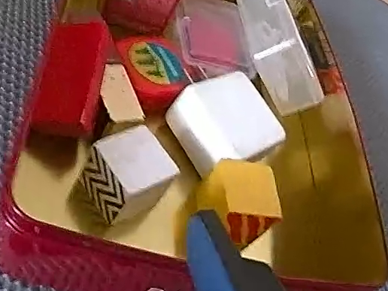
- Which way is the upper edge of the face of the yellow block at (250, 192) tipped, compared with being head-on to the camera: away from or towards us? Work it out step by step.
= Normal (right, down, forward): x=0.43, y=-0.54, z=-0.72
Result: away from us
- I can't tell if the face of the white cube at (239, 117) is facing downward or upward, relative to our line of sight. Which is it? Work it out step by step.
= Normal (right, down, forward): x=0.44, y=-0.49, z=-0.75
Result: upward
